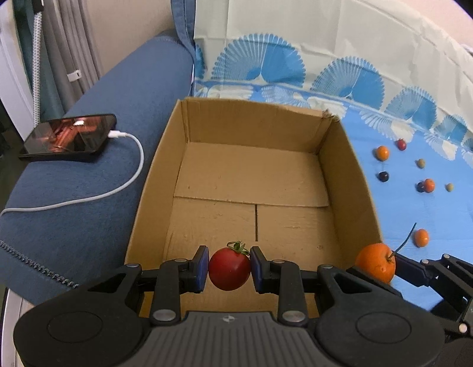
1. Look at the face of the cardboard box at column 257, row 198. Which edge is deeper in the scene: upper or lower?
Upper
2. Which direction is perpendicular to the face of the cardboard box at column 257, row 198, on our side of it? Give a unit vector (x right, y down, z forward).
[0.07, -0.58, -0.81]
